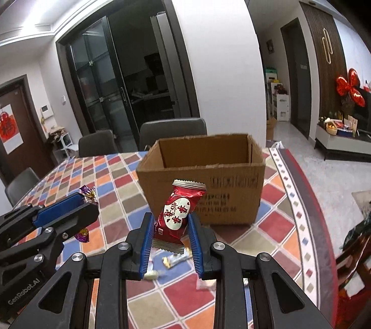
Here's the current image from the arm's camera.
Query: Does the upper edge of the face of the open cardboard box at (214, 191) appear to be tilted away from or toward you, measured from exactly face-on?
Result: toward
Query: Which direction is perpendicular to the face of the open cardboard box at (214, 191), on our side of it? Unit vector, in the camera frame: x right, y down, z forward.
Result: x=-0.17, y=0.51, z=-0.84
